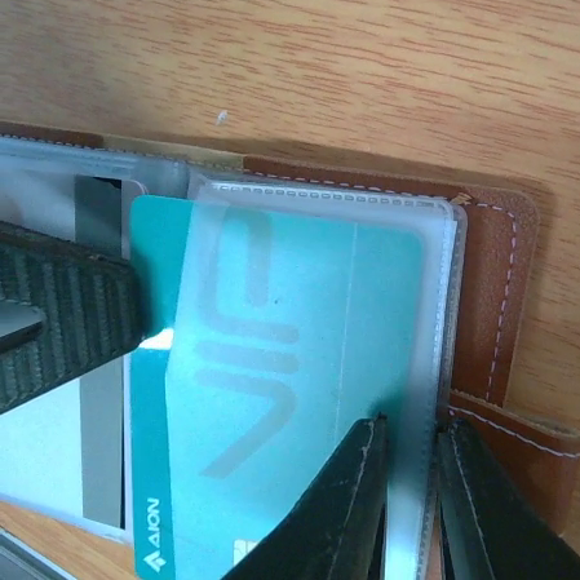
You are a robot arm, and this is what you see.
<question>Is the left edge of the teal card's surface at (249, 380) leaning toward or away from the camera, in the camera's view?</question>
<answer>away</answer>
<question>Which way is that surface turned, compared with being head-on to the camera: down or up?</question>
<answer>down</answer>
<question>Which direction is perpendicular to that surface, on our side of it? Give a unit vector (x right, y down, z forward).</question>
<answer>x=-0.43, y=0.23, z=-0.87</answer>
